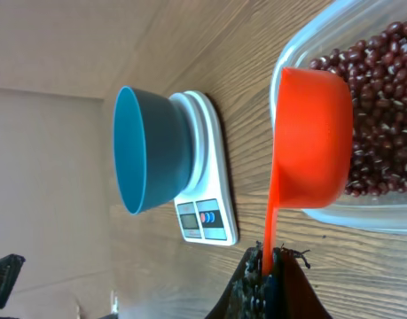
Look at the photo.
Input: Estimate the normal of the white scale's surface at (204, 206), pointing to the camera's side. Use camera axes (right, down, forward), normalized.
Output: (-0.87, 0.16, -0.46)
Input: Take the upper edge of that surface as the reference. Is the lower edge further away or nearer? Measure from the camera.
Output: Further away.
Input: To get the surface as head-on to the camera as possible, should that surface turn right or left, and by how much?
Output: Turn it 64 degrees right.
